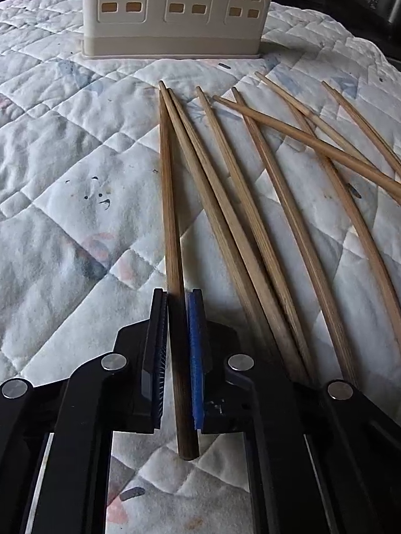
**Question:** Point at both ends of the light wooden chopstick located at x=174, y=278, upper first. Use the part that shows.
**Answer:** x=162, y=94 and x=188, y=459

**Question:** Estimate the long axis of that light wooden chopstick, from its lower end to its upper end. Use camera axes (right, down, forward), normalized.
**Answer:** x=-0.11, y=-0.86, z=0.50

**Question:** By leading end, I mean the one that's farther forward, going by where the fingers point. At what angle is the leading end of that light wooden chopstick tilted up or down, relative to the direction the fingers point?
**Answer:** 35° up

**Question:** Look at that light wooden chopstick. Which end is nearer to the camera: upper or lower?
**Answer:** lower

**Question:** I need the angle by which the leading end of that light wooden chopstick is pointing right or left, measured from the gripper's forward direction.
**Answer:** 5° left

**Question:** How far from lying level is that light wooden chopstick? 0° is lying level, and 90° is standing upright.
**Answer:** 1°

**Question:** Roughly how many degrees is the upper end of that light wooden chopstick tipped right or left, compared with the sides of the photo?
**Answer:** 4° left

